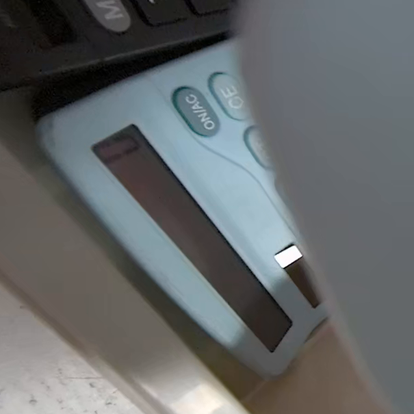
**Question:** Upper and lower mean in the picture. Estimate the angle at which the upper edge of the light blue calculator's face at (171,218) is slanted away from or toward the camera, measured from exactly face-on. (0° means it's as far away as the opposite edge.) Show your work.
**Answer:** Normal (right, down, forward): [0.38, 0.03, -0.92]
Result: 3 degrees toward the camera

